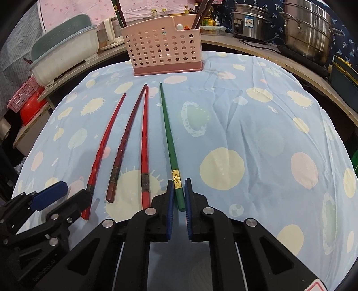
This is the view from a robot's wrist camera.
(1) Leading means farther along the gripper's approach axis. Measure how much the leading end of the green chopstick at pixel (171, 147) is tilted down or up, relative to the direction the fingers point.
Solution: up by 36°
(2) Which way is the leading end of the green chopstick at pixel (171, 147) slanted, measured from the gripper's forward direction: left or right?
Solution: left
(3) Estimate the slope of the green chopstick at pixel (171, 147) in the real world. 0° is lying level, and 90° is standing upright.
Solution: 2°
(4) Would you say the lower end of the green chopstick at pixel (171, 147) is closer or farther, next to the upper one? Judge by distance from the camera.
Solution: closer
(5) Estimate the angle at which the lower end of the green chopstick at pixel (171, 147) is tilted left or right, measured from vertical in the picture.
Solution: right by 10°
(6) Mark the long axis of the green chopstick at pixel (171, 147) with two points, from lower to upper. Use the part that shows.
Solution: (182, 211) and (160, 82)
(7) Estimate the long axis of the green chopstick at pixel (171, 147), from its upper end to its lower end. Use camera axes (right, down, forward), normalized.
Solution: [0.17, 0.74, -0.65]
